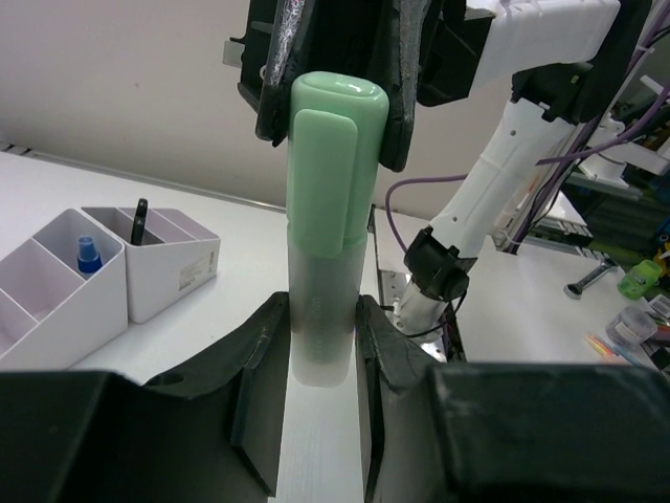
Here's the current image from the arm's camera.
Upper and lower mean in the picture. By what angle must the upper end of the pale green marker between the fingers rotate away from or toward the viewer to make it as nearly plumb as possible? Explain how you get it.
Ends: upper (340, 73); lower (319, 385)
Axis, lower to upper (right, down, forward): x=0.06, y=-0.76, z=-0.64
Up: x=0.24, y=-0.76, z=-0.61
Result: Turn it 3° away from the viewer.
